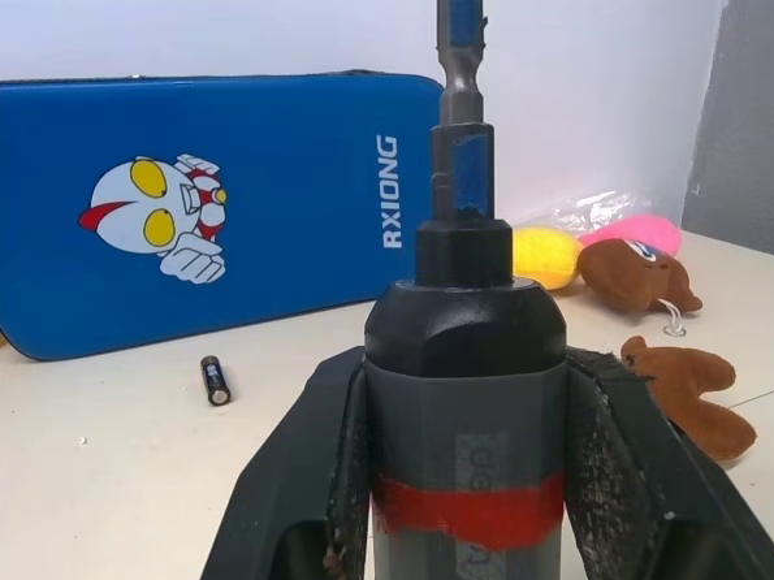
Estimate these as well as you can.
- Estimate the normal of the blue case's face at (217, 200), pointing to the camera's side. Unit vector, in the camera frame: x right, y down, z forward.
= [0.38, 0.28, -0.88]
